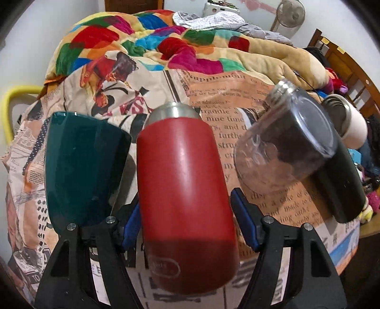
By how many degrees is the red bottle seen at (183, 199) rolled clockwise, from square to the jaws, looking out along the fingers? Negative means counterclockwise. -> -13
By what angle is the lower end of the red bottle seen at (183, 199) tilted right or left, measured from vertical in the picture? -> 10° right
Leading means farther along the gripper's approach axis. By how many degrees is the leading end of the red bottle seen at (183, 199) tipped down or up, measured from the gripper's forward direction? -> 53° up
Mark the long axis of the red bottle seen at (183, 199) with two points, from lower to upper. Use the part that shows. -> (203, 292) and (168, 103)
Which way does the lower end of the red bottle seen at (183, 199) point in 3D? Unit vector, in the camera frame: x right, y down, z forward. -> x=0.18, y=0.92, z=-0.35
